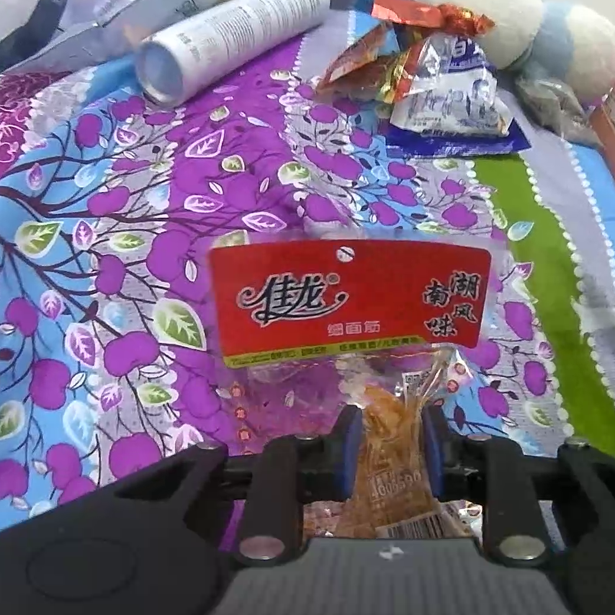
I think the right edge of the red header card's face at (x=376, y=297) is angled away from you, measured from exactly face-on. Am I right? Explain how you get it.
Normal (right, down, forward): x=0.09, y=0.26, z=-0.96
Result: yes

